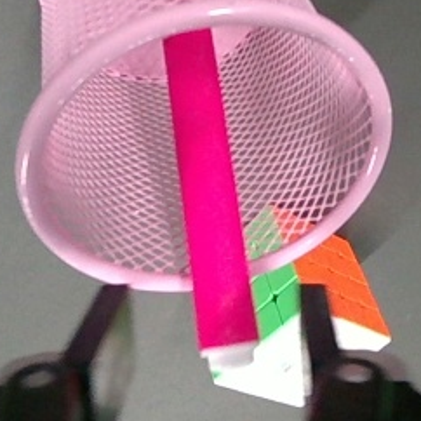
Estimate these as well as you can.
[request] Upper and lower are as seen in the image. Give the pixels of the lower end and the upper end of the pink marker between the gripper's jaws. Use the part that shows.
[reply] (236, 366) and (183, 32)
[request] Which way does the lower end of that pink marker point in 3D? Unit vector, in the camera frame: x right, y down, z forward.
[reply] [0.15, 0.92, -0.37]
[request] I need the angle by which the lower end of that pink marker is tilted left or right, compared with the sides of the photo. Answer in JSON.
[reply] {"direction": "right", "degrees": 9}
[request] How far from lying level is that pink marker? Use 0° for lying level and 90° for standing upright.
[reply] 69°
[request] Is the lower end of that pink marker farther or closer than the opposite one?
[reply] closer
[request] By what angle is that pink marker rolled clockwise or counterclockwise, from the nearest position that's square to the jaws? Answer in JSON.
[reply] {"direction": "counterclockwise", "degrees": 12}
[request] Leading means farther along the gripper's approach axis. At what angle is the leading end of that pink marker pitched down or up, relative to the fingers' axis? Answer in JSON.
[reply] {"direction": "up", "degrees": 54}
